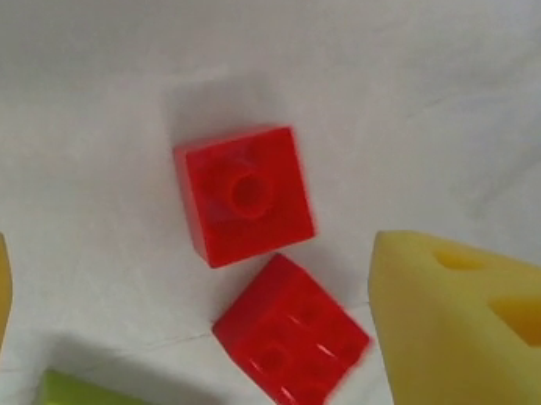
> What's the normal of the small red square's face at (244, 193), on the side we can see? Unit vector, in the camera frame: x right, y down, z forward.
x=0.36, y=0.16, z=-0.92
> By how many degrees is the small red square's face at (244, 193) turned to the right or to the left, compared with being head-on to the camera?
to the right by 19 deg
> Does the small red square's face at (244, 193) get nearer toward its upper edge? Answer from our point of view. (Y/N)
Y
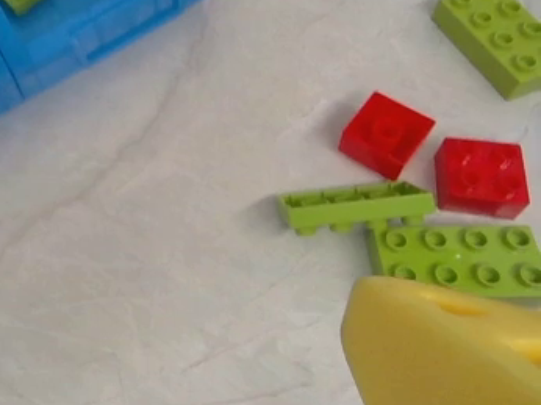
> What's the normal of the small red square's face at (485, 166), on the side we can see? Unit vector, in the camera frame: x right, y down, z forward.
x=0.03, y=-0.40, z=-0.92
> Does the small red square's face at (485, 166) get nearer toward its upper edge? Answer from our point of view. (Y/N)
N
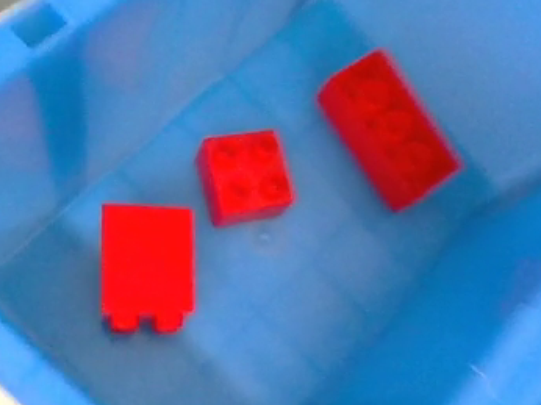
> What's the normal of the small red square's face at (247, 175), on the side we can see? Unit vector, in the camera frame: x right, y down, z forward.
x=0.21, y=-0.17, z=-0.96
